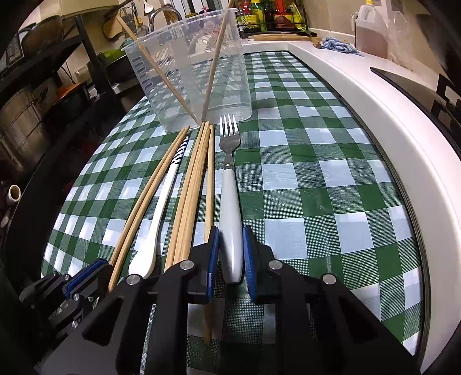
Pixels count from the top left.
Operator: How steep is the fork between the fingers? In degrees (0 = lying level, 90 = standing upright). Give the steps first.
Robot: Ends: lower 231,283; upper 228,114
Axis, upper to lower (right, down, forward): [0.01, 0.74, -0.67]
Up: [-0.20, -0.60, -0.77]
Result: 4°
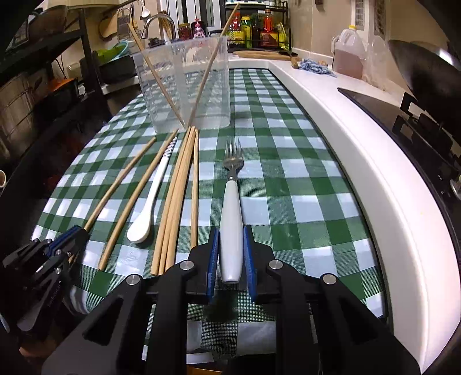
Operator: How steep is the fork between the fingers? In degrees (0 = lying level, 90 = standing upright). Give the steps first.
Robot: Ends: lower 230,283; upper 233,139
Axis, upper to lower (right, down, forward): [-0.02, 0.58, -0.81]
Up: [-0.05, -0.66, -0.75]
Result: 13°
